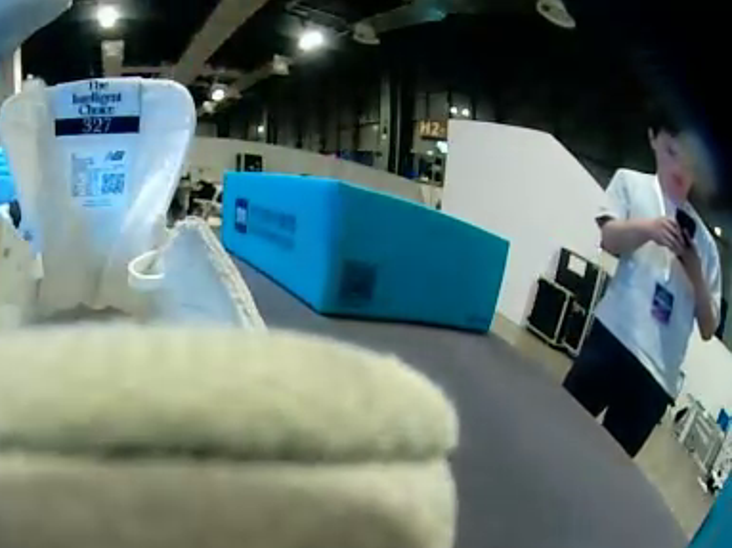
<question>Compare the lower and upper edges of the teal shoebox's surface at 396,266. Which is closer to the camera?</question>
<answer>the upper edge</answer>
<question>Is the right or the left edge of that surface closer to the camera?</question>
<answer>the left edge</answer>
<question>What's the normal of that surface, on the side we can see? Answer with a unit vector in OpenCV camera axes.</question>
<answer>[0.57, 0.28, -0.78]</answer>
